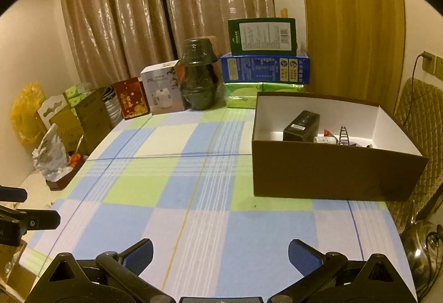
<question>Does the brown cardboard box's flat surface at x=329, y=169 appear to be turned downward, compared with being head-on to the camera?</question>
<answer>Yes</answer>
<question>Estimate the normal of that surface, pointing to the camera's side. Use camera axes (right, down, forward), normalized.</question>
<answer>x=-0.18, y=0.56, z=-0.81</answer>
